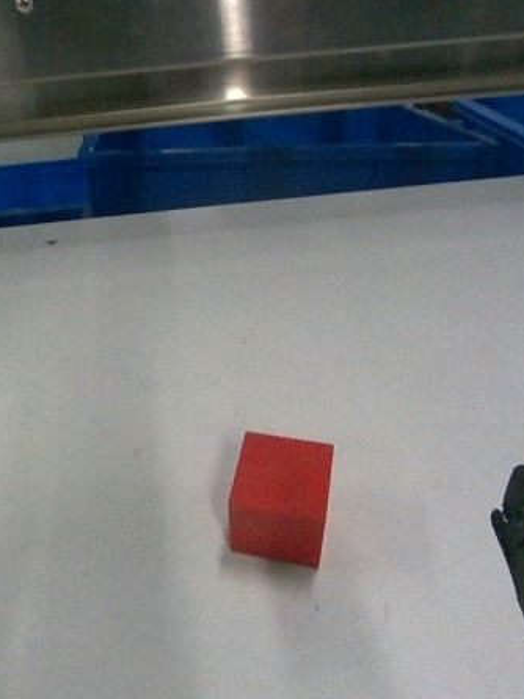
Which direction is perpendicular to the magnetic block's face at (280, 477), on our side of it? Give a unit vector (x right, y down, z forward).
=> x=0.00, y=-0.71, z=-0.71
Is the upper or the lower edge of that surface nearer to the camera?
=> The lower edge.
